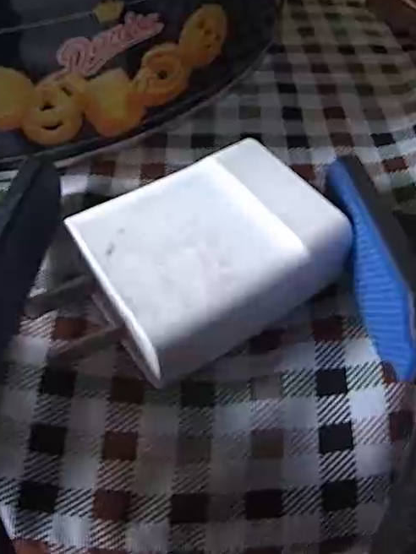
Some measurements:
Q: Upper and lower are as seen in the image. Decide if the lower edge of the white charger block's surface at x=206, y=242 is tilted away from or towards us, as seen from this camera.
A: Towards us
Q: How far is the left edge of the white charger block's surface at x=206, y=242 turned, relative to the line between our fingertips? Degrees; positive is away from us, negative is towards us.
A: 0
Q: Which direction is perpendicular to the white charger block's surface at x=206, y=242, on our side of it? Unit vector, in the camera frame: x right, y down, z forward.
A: x=0.04, y=-0.49, z=-0.87
